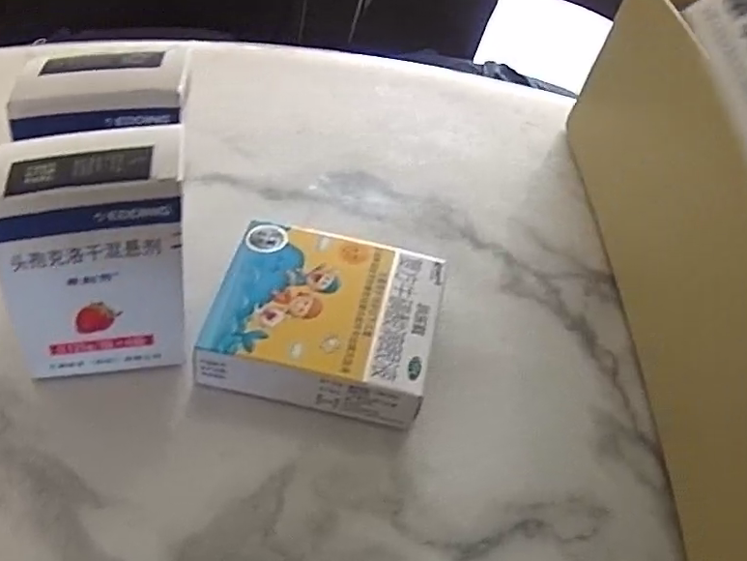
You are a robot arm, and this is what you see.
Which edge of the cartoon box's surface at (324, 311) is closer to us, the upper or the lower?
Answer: Lower
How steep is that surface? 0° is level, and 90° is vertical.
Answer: 1 deg
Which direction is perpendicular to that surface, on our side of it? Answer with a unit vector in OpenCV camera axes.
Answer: x=0.17, y=-0.67, z=-0.72
